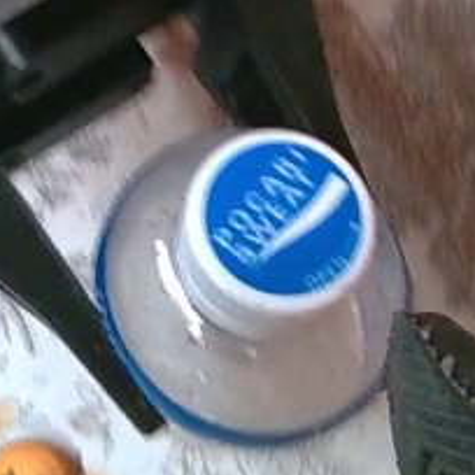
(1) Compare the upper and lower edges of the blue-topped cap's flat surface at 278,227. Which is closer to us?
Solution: lower
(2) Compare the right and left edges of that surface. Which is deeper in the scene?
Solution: right
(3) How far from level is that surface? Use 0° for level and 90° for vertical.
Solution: 9 deg
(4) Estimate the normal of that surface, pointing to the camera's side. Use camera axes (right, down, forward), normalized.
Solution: [0.10, -0.20, -0.97]
